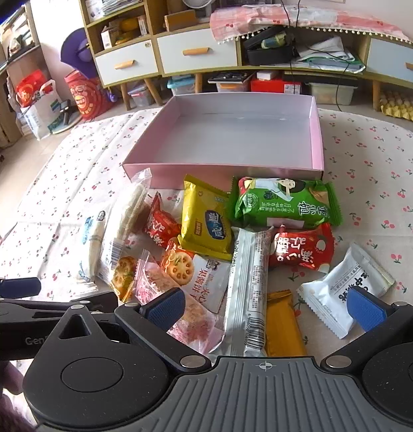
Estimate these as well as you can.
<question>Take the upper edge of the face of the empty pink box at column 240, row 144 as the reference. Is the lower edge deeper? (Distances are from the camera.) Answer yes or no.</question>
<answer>no</answer>
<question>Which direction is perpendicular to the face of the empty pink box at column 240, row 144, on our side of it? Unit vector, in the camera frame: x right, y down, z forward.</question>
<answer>[-0.20, -0.59, -0.78]</answer>
